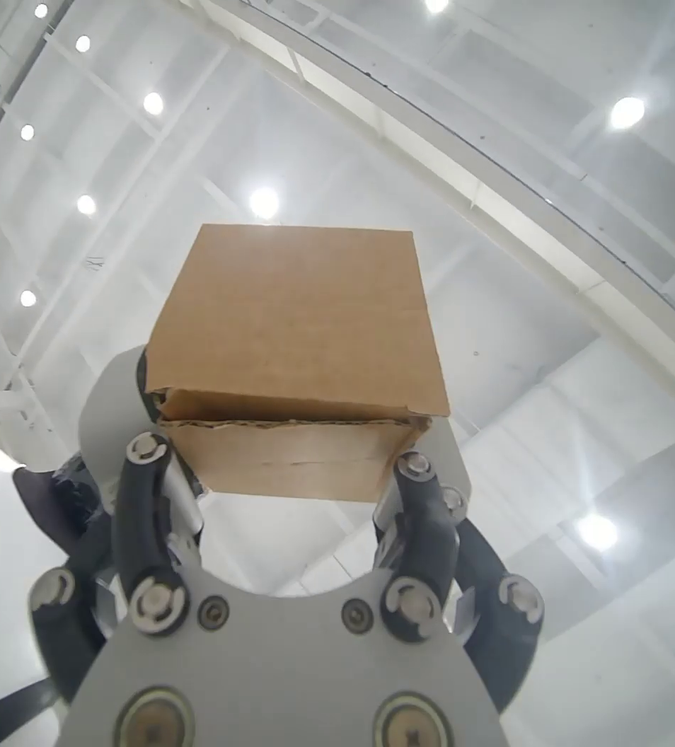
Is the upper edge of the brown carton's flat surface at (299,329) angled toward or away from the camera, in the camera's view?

Away

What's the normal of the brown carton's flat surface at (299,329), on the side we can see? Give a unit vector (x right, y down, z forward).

[0.12, -0.60, -0.79]

